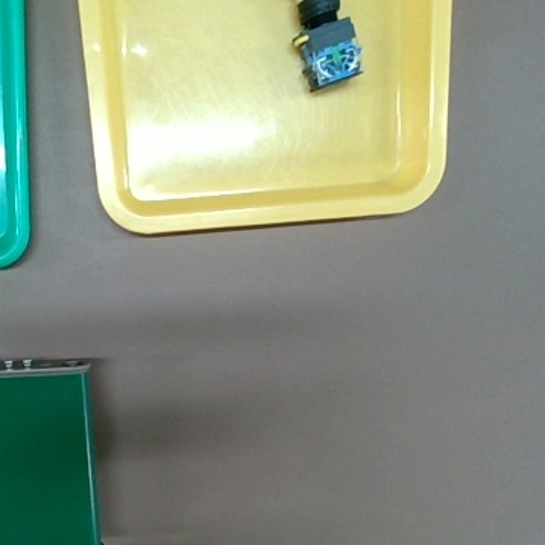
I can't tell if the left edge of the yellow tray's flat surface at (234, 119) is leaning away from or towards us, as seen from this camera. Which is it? towards
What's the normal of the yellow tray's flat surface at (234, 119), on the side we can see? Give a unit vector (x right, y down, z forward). x=0.22, y=0.07, z=-0.97
